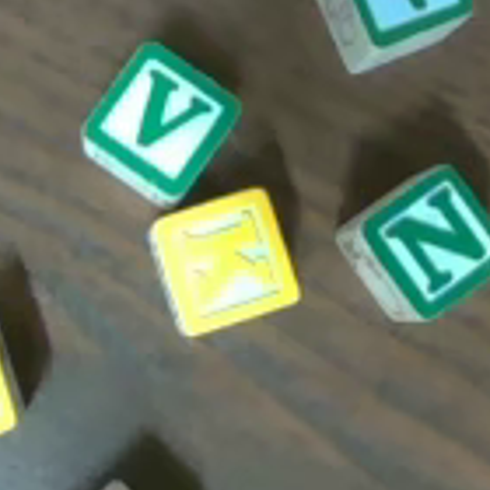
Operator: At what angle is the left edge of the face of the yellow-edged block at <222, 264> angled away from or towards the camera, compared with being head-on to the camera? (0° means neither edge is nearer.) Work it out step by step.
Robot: Normal (right, down, forward): x=0.12, y=-0.06, z=-0.99
Result: 6 degrees towards
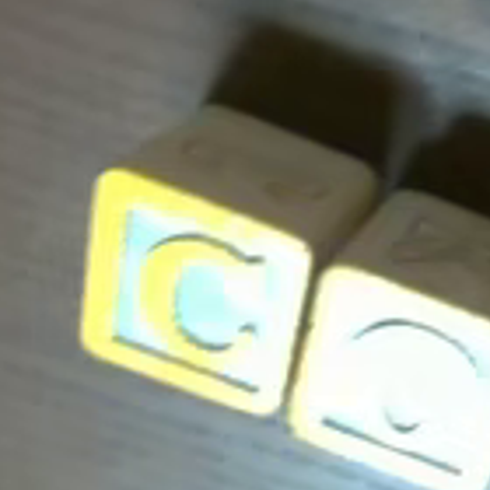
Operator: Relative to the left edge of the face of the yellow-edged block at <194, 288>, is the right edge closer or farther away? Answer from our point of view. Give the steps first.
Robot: Normal (right, down, forward): x=-0.40, y=0.37, z=-0.84
Result: closer
